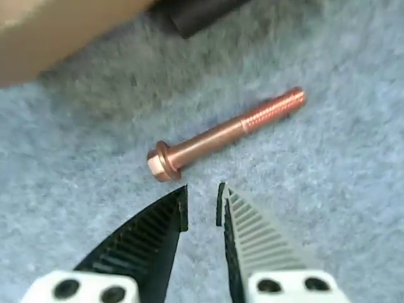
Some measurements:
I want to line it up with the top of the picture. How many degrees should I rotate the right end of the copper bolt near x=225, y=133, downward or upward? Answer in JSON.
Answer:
{"turn": "down", "degrees": 26}
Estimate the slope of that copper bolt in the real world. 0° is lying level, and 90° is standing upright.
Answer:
3°.
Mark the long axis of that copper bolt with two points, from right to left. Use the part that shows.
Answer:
x=305, y=94 and x=150, y=170
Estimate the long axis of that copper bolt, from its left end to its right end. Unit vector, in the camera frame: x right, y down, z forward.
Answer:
[0.89, -0.44, -0.14]
